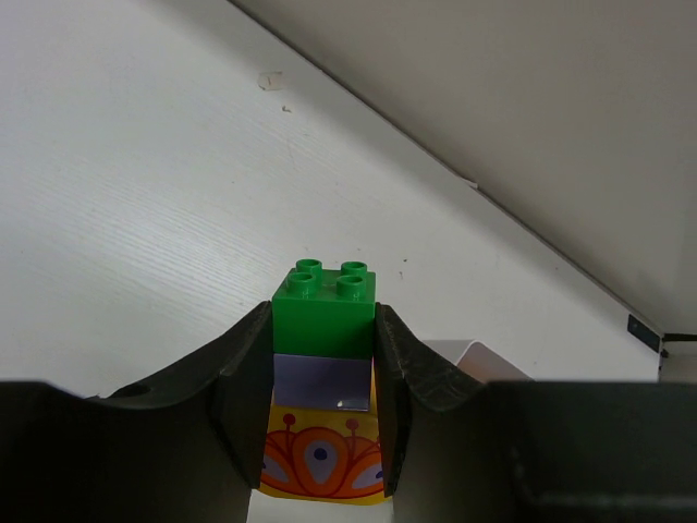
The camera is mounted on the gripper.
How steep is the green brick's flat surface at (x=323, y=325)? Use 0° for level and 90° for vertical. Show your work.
Normal (right, down, forward): x=-0.06, y=0.26, z=-0.96
Up: x=0.49, y=-0.13, z=-0.86
Result: 40 degrees.
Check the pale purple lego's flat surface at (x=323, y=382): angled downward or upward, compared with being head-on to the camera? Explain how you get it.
Normal (right, down, forward): x=-0.04, y=0.22, z=-0.98
Result: Down.
